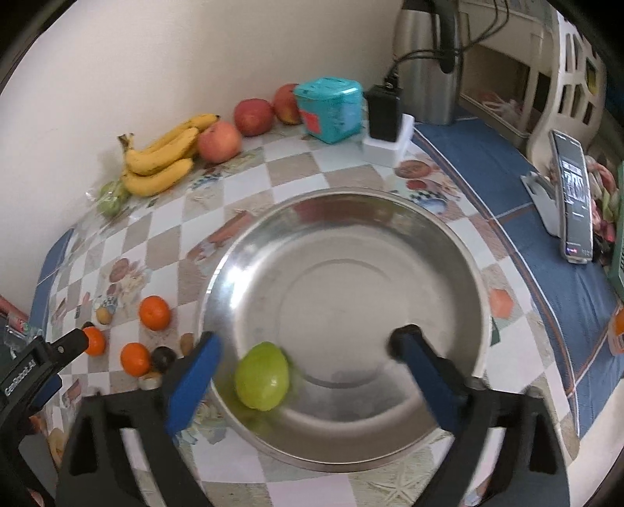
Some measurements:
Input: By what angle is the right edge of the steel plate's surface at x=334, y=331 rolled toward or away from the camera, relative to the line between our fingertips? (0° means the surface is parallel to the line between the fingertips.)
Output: Toward the camera by 11°
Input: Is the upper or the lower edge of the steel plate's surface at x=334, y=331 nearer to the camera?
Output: The lower edge
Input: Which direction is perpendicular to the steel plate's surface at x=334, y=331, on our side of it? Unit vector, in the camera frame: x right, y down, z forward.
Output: x=-0.18, y=-0.52, z=-0.83
